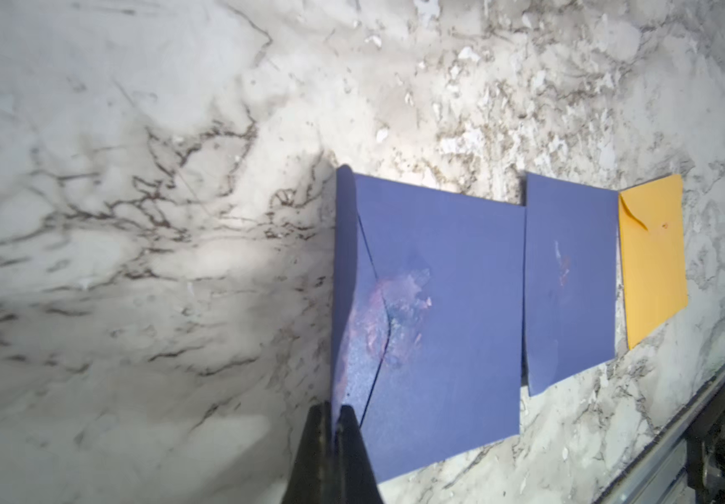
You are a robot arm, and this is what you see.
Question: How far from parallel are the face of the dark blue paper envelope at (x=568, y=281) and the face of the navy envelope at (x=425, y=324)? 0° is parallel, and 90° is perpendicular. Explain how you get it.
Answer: Normal (right, down, forward): [0.56, 0.00, -0.83]
Other normal: [0.55, -0.02, -0.83]
Result: 1°

